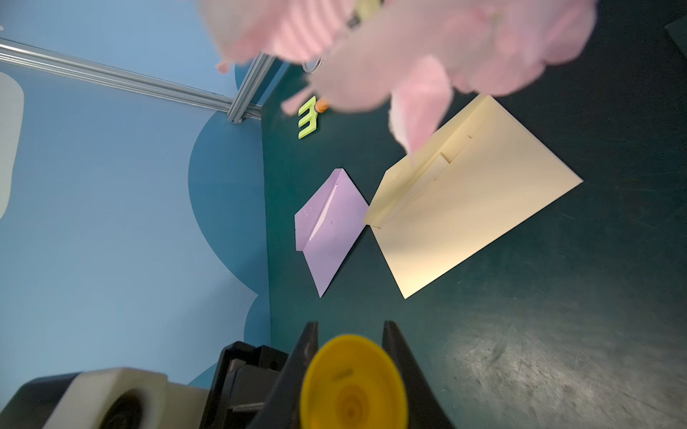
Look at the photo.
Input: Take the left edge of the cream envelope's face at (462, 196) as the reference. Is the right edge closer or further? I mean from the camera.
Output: closer
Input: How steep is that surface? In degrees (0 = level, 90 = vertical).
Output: 1°
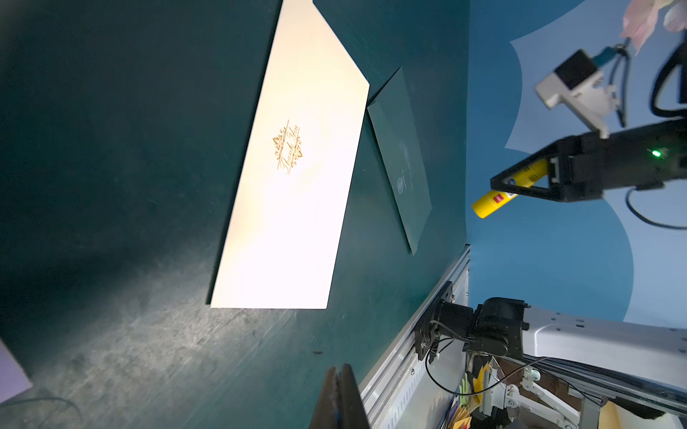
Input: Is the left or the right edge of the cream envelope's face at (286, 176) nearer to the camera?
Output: the left edge
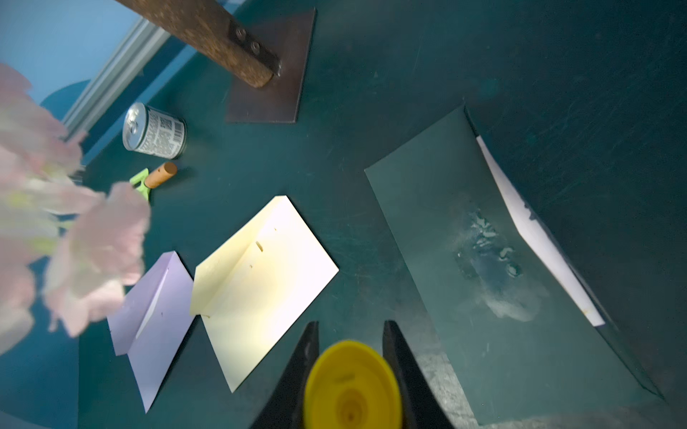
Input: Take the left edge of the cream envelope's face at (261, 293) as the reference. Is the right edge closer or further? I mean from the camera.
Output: closer
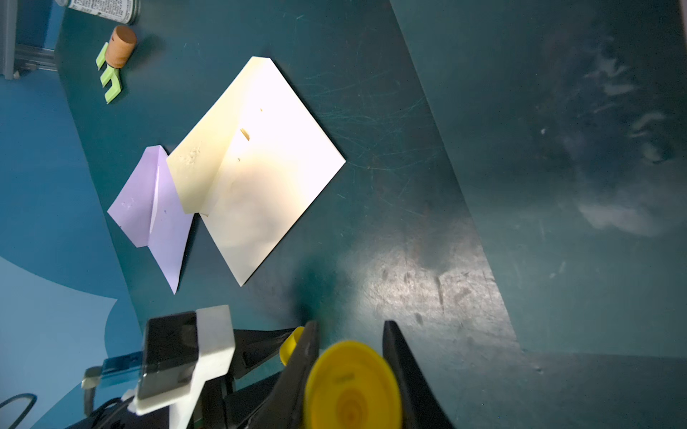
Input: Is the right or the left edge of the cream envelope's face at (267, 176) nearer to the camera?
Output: the right edge
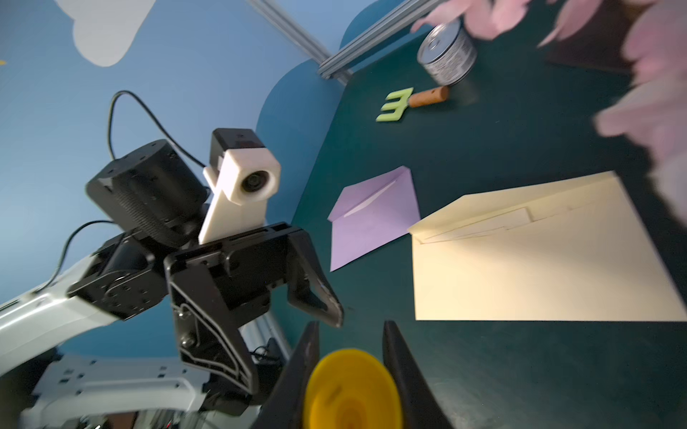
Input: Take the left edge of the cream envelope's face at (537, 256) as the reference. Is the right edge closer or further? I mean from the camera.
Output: closer
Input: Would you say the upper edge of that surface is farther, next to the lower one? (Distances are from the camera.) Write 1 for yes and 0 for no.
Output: 1
